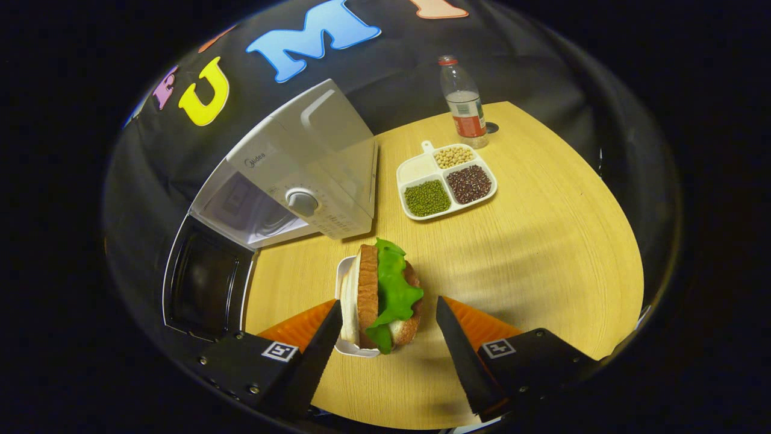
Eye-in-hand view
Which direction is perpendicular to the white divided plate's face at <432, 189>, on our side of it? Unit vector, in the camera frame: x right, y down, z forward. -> (-0.50, -0.49, -0.71)
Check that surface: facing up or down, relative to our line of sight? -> up
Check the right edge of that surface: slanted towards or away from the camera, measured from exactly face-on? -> towards
